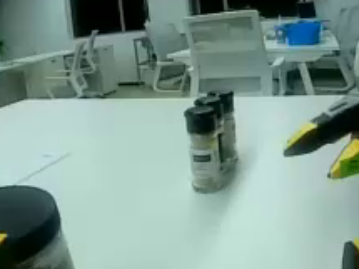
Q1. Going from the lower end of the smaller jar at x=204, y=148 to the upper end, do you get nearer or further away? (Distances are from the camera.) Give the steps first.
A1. Ends: upper x=199, y=105; lower x=208, y=192
Axis, lower to upper (right, down, forward): (-0.12, -0.97, -0.23)
Result: Nearer

